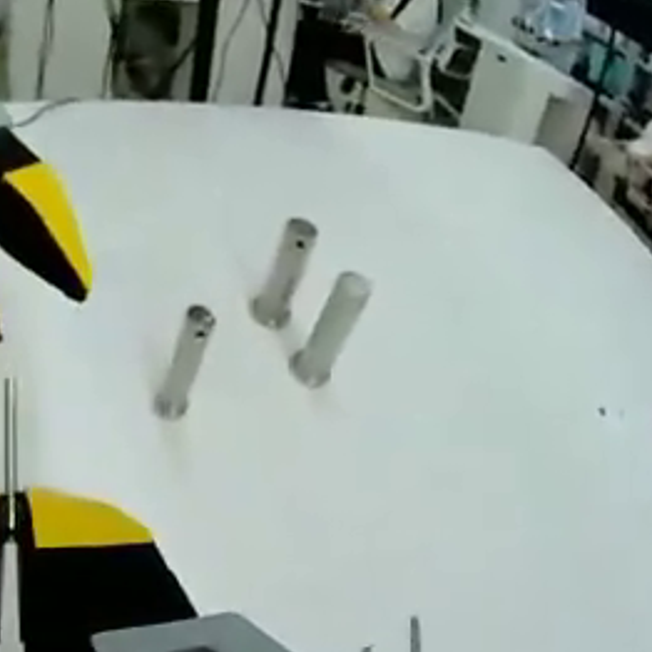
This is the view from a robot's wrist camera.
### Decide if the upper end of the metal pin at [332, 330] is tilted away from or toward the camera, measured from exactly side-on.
toward the camera

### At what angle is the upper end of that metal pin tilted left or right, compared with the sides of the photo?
right by 27°

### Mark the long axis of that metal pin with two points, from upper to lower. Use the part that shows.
[359, 276] and [304, 383]

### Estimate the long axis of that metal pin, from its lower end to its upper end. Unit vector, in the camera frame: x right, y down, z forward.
[0.37, -0.71, -0.60]

